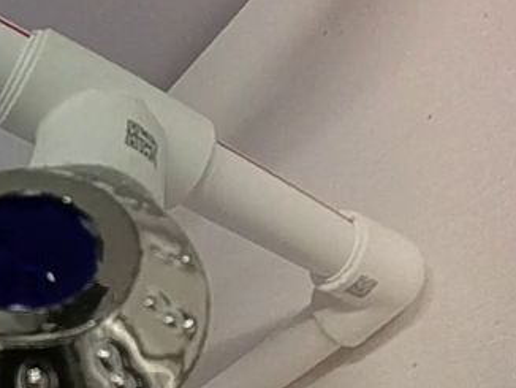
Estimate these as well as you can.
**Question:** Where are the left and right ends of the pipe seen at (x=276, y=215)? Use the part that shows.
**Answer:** (x=202, y=171) and (x=349, y=259)

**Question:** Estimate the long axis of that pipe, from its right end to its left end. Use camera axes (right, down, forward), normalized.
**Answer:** x=-0.71, y=-0.43, z=-0.56

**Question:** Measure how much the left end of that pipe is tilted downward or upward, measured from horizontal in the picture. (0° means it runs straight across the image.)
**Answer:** 31 degrees upward.

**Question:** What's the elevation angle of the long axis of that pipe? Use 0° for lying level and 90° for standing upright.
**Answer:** 85 degrees.

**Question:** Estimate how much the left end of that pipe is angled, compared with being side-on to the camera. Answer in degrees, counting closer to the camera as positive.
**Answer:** 38

